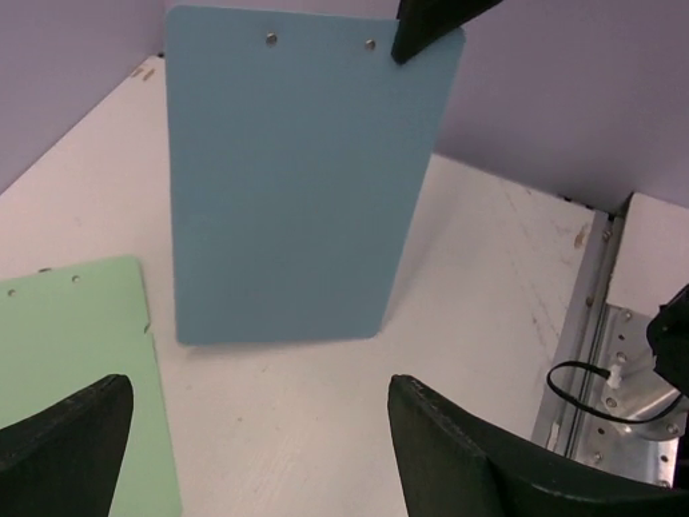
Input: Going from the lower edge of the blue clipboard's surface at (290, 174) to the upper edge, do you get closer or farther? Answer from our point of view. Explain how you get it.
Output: Normal (right, down, forward): x=0.27, y=0.63, z=-0.73
Result: Closer.
